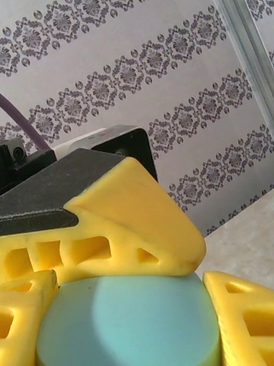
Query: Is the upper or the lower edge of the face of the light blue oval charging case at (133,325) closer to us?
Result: Lower.
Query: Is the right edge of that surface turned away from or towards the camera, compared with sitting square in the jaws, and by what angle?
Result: 3 degrees towards.
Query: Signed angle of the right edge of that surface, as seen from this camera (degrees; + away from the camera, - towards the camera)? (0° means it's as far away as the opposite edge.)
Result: -4
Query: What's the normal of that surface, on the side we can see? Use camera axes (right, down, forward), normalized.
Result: [-0.04, -0.96, -0.28]
